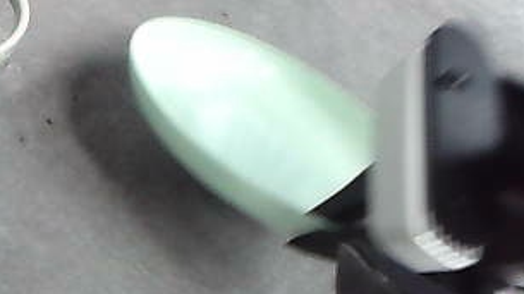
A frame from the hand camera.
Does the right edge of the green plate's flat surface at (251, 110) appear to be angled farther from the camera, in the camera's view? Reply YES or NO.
YES
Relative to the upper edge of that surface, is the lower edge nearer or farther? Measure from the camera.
Nearer
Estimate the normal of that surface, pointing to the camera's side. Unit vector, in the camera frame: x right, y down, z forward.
x=0.45, y=-0.61, z=-0.66
